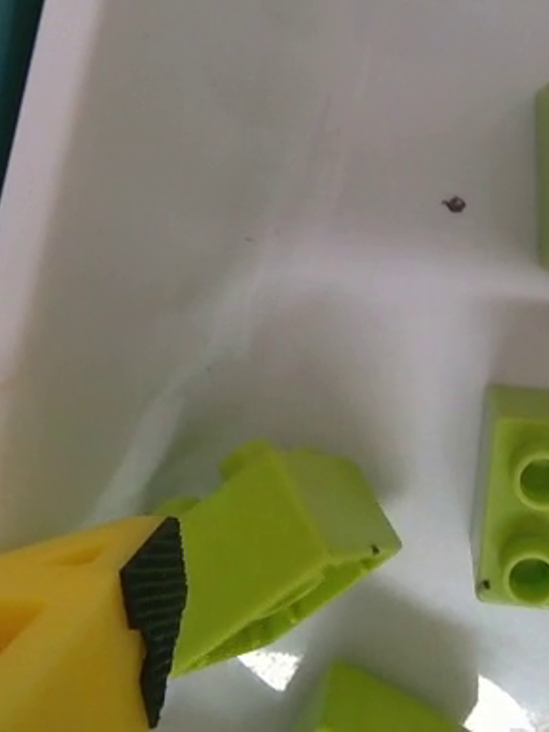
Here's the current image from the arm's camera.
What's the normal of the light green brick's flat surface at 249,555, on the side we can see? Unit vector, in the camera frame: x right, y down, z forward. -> x=-0.46, y=-0.24, z=-0.85
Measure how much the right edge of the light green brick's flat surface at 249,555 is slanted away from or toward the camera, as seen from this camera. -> Toward by 29 degrees
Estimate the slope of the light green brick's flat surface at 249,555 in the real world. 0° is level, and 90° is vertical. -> 33 degrees
